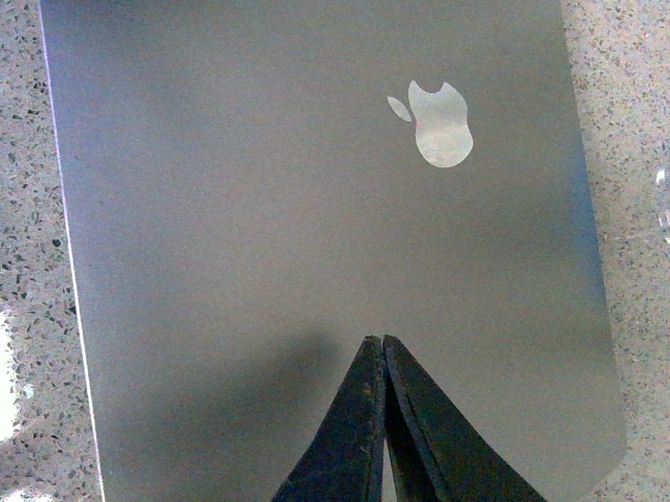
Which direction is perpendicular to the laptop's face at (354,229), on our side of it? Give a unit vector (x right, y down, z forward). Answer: (0.53, -0.15, -0.84)
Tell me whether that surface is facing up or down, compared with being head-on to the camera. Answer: up
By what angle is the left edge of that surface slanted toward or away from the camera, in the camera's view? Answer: 35° toward the camera
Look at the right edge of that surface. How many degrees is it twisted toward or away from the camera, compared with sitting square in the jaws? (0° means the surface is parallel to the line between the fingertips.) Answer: 32° away from the camera
